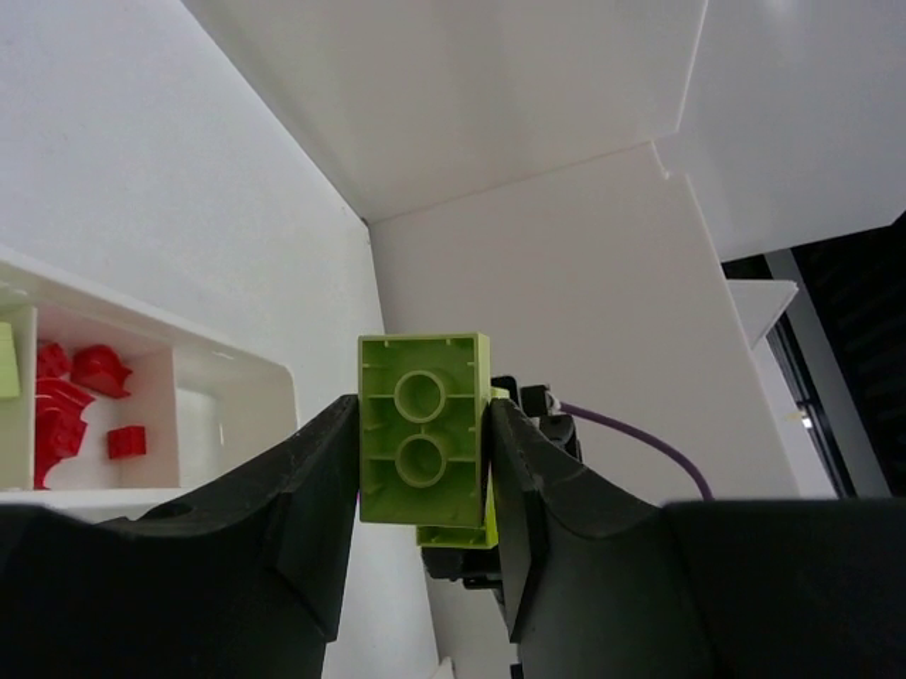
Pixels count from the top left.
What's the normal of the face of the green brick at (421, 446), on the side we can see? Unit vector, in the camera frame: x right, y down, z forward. (-0.15, -0.23, -0.96)
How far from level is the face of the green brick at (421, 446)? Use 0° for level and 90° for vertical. 86°.
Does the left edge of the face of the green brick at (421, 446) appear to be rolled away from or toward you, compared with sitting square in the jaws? Away.
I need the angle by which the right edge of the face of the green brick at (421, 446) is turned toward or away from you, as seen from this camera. 12° toward.
